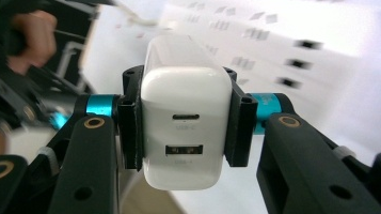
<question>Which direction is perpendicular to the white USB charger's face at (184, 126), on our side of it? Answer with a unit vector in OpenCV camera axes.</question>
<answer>(0.13, 0.41, -0.90)</answer>
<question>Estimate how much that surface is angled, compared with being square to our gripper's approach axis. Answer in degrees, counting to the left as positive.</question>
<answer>1</answer>
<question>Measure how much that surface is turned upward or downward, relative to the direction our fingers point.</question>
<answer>2 degrees down</answer>
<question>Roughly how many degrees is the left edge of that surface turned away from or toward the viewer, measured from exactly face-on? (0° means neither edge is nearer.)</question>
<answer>7 degrees toward</answer>
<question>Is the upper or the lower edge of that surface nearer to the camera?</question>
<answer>upper</answer>
